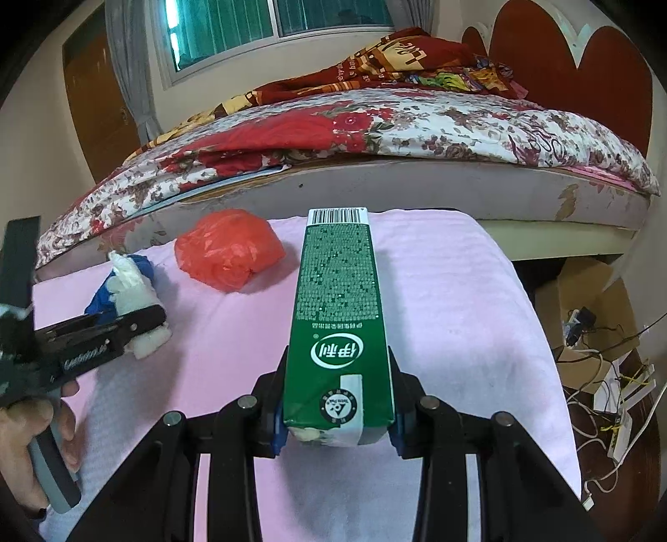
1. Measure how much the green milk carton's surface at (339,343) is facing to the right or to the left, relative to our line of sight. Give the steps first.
Normal (right, down, forward): (-0.04, -0.73, -0.69)
Result: 2° to the left.
